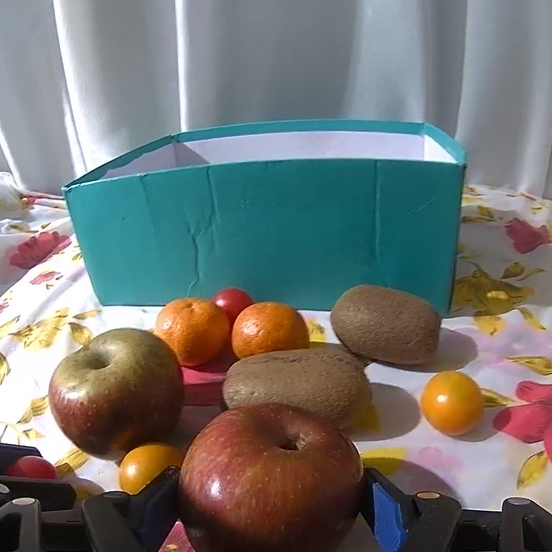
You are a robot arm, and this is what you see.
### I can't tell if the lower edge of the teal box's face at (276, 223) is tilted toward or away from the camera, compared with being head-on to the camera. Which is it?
Away.

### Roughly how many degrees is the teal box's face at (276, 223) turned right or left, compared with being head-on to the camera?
Left by 12°.

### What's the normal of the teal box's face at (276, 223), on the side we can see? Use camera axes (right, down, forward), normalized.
(-0.20, 0.47, -0.86)

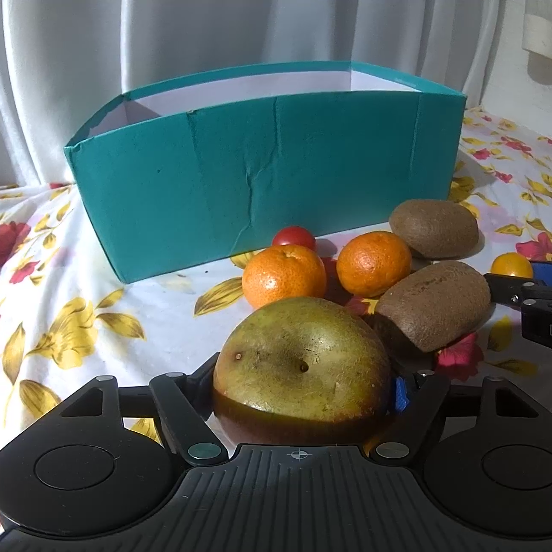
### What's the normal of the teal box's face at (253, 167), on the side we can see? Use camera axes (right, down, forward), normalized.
(0.27, 0.65, -0.71)

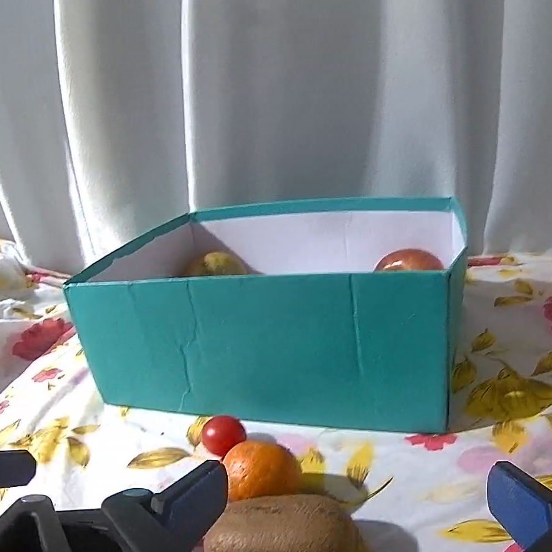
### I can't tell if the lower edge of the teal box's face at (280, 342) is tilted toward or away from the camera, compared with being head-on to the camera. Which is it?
Away.

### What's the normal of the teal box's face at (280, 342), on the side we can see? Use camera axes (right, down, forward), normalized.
(-0.35, 0.37, -0.86)

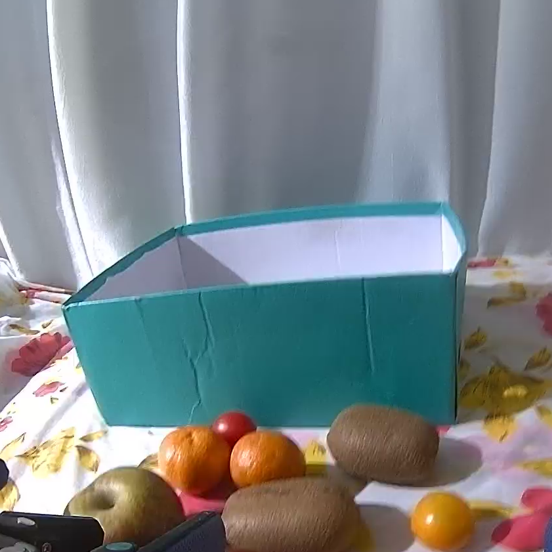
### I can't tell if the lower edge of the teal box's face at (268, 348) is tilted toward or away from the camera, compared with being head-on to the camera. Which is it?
Away.

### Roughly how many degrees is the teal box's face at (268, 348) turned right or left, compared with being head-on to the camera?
Left by 17°.

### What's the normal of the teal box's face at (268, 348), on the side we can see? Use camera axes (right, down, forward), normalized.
(-0.25, 0.34, -0.90)

